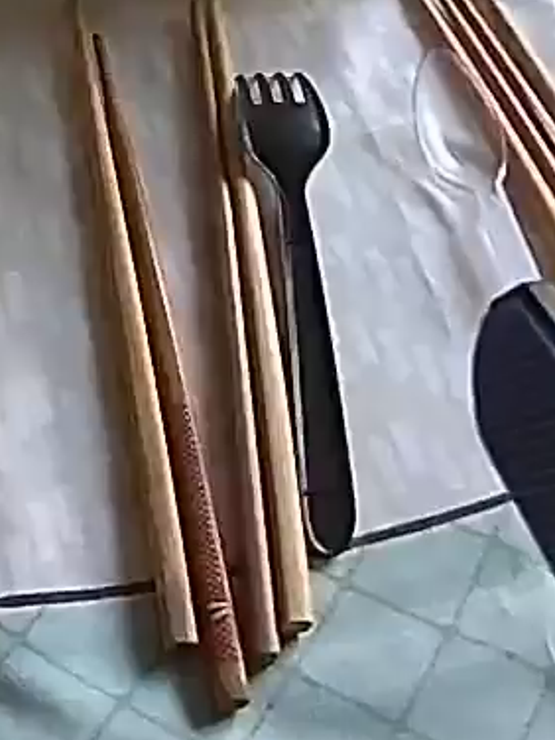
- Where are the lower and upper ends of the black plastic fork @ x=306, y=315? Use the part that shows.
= x=329, y=559 and x=274, y=70
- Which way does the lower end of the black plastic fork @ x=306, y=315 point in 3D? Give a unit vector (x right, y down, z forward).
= x=0.09, y=0.86, z=-0.51
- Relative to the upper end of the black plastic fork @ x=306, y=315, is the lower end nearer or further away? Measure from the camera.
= nearer
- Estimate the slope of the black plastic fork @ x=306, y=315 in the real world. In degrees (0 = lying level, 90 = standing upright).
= 4 degrees
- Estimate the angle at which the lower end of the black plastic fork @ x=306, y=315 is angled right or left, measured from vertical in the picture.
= 6 degrees right
